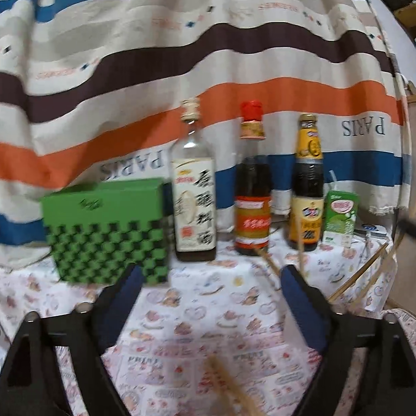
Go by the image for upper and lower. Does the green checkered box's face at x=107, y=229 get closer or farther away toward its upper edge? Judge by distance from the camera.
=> Closer
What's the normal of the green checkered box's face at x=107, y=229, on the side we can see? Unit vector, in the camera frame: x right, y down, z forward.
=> [0.16, 0.24, -0.96]
